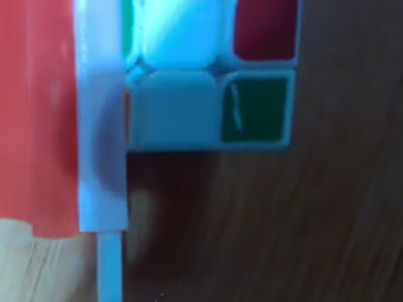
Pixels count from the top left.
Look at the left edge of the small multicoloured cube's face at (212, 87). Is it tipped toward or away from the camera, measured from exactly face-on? Toward the camera.
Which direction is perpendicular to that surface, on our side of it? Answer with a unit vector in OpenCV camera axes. [0.27, 0.08, -0.96]
